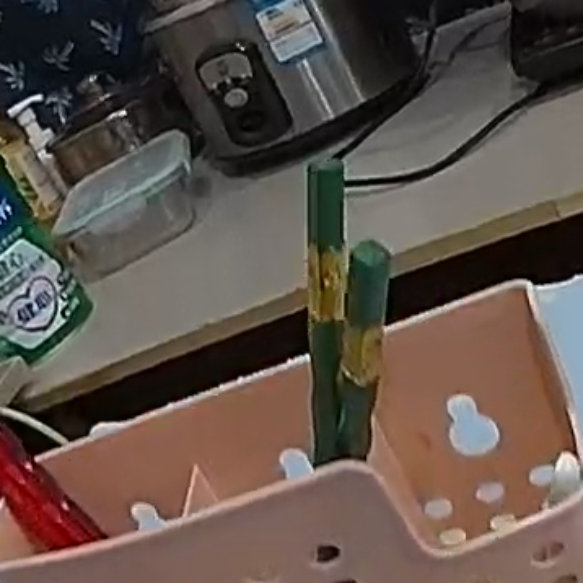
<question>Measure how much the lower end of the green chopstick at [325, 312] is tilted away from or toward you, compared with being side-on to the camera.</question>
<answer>Away by 29 degrees</answer>
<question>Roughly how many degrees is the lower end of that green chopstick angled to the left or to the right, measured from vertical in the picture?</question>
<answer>0 degrees</answer>
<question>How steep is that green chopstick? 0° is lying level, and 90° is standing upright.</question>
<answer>64 degrees</answer>
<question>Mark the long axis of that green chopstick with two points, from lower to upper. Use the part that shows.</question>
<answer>[325, 464] and [326, 160]</answer>
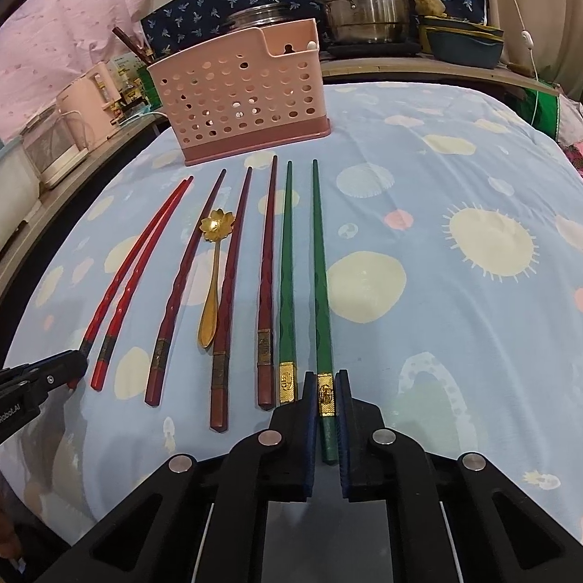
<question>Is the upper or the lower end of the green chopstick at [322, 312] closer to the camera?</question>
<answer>Lower</answer>
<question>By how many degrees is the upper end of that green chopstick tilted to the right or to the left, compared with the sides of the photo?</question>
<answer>Left by 3 degrees</answer>
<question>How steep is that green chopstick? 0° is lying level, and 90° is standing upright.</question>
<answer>1 degree</answer>
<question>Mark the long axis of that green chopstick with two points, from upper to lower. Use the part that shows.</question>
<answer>[315, 160] and [330, 464]</answer>
